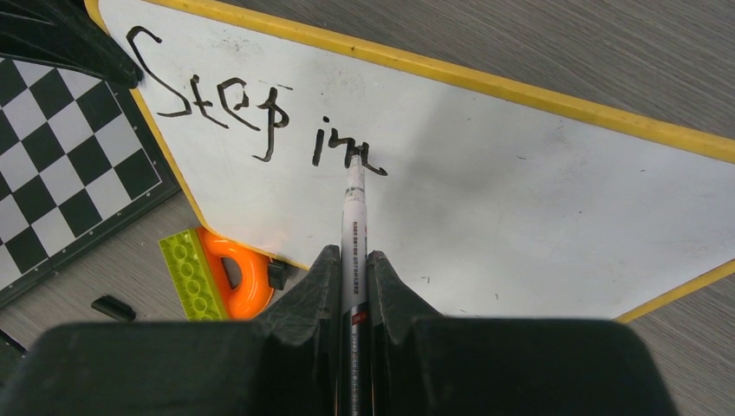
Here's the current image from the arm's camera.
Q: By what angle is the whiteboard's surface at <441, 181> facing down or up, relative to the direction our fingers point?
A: down by 5°
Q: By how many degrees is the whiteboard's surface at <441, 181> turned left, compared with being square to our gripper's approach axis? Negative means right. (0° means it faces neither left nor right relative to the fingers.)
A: 20
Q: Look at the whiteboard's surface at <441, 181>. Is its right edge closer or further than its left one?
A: closer
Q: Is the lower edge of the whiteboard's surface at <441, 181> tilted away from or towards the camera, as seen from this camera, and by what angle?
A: away from the camera by 48°
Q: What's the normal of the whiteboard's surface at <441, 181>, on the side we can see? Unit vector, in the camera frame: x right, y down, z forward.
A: (-0.33, 0.77, -0.55)
